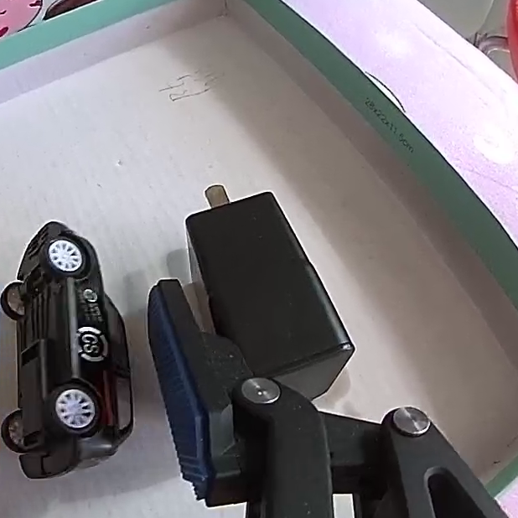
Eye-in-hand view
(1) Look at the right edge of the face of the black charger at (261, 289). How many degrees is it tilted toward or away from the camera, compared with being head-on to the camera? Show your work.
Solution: Normal (right, down, forward): (-0.01, -0.51, -0.86)
Result: 0°.
